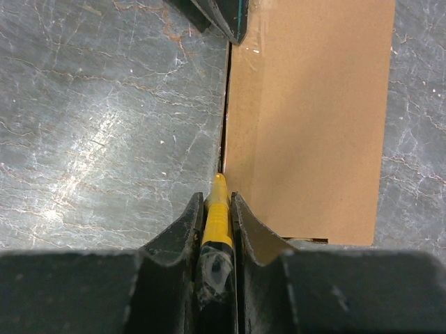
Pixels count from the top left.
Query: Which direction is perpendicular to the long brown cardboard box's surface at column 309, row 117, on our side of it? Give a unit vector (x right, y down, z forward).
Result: x=0.12, y=0.04, z=-0.99
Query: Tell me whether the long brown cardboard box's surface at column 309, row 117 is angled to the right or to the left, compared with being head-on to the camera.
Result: to the right
